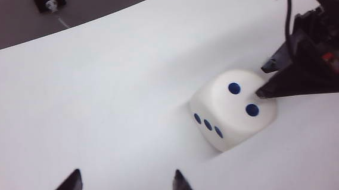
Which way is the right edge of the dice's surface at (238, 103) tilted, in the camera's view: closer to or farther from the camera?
Farther.
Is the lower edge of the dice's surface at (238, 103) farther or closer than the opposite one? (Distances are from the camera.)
Closer.
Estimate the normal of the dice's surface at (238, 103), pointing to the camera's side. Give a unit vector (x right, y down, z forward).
(0.11, -0.35, -0.93)
